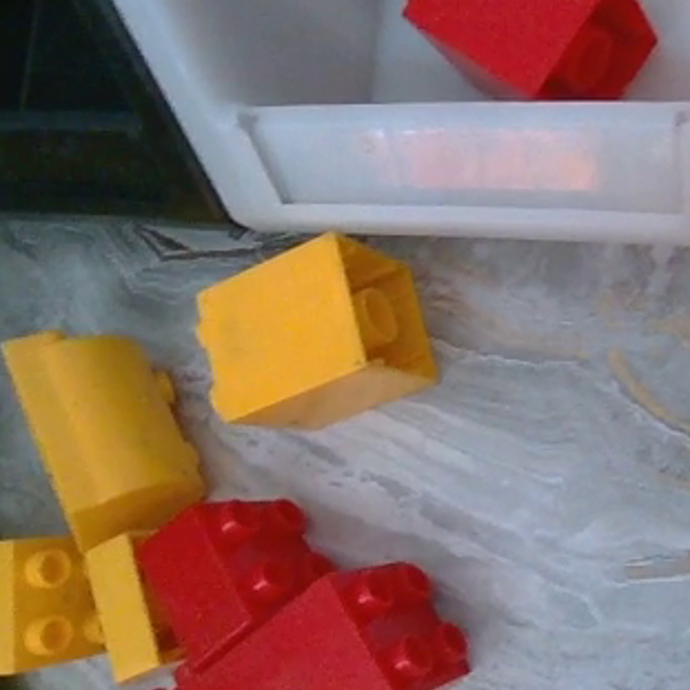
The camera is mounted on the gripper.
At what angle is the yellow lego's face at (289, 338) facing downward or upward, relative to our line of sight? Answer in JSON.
{"direction": "up", "degrees": 10}
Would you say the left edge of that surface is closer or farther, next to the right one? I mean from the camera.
farther
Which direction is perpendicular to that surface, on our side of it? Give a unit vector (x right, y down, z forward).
(-0.56, -0.13, -0.82)
